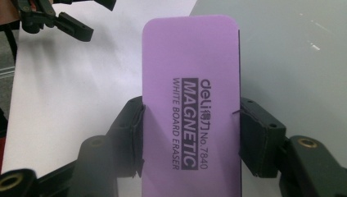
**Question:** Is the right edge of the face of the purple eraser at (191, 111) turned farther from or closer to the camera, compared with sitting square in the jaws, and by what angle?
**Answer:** 6 deg closer.

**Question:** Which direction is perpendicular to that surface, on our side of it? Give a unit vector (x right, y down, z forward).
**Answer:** x=-0.10, y=-0.01, z=-0.99

